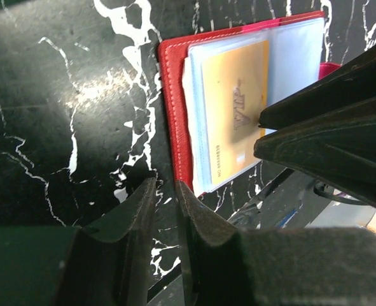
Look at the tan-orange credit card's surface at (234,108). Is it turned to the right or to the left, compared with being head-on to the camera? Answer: Right.
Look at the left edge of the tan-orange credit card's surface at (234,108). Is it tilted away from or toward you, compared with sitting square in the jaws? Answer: Toward.
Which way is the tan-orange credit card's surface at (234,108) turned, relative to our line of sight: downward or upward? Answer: Down.
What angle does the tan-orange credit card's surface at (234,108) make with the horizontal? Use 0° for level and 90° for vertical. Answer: 3°.
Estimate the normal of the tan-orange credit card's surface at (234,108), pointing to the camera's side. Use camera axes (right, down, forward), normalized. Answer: [0.61, 0.32, -0.72]
